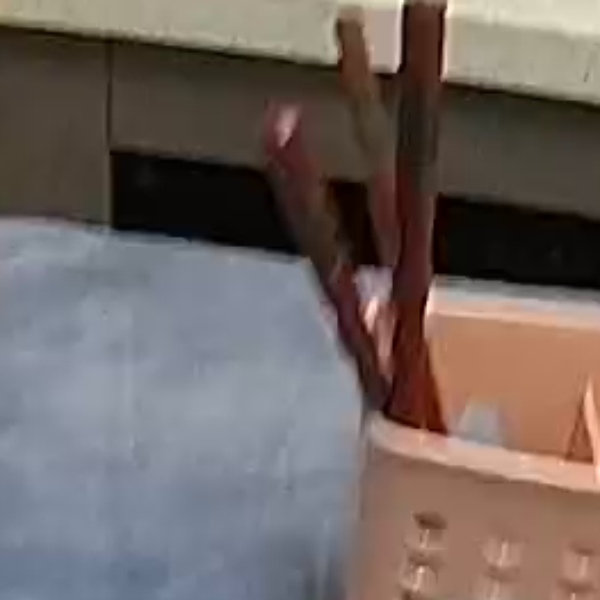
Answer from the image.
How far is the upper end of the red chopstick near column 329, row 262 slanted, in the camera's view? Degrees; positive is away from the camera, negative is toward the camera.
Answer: -47
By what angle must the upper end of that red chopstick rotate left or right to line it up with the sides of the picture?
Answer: turn it 20 degrees right
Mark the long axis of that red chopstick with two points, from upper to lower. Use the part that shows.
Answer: column 274, row 110 and column 385, row 413
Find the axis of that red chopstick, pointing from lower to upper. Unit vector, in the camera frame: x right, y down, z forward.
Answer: x=-0.26, y=-0.63, z=-0.73
